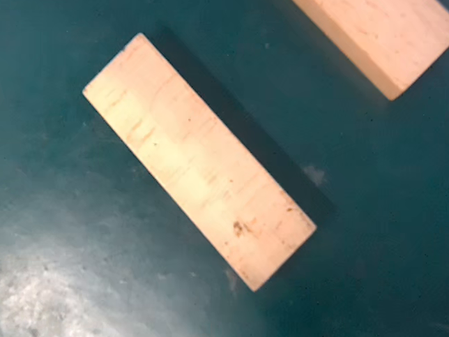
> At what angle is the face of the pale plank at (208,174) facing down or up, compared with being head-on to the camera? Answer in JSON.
{"direction": "up", "degrees": 4}
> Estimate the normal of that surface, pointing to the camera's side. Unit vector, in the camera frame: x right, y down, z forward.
(-0.05, -0.09, -1.00)
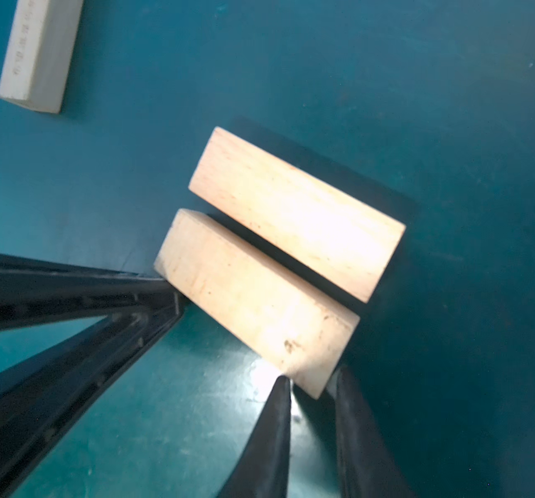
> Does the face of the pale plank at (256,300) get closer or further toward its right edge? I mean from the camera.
closer
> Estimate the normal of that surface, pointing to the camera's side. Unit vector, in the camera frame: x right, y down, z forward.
(-0.43, -0.01, -0.91)
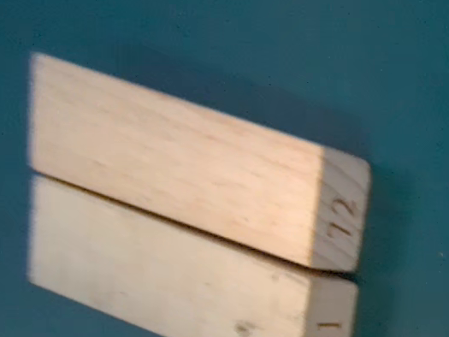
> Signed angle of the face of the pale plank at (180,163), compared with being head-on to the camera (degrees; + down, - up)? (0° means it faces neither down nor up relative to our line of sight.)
-10
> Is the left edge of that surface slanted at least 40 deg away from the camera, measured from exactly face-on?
yes
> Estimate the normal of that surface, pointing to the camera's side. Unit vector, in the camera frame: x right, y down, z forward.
(-0.75, -0.12, -0.65)
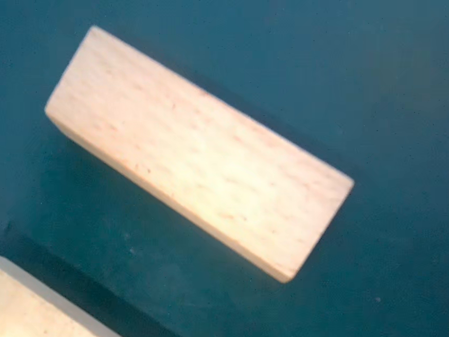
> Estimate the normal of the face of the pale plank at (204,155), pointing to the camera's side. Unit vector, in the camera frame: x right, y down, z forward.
(-0.01, -0.36, -0.93)
